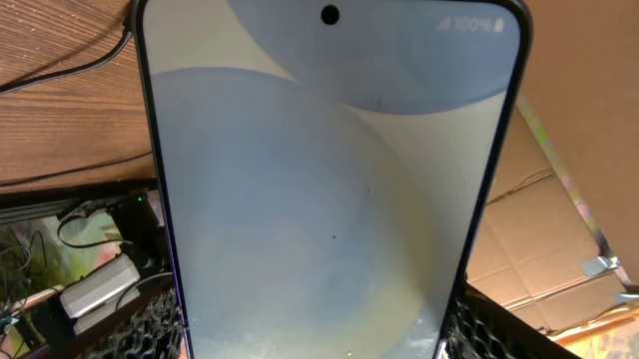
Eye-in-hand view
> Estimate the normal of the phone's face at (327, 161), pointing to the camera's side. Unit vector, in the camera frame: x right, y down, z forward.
(-0.03, 0.37, -0.93)
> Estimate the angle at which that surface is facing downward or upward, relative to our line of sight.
19 deg down
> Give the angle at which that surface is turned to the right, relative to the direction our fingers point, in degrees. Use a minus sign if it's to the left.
-2
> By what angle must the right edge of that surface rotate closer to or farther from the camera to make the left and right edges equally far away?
turn it 1 deg farther from the camera
